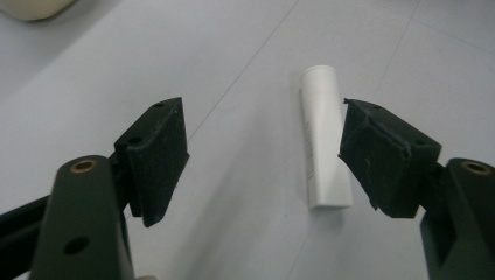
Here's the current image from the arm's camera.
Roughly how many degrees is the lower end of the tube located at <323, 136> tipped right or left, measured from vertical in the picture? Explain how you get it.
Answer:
Ends: lower <328, 208>; upper <318, 65>
Result: right by 4°
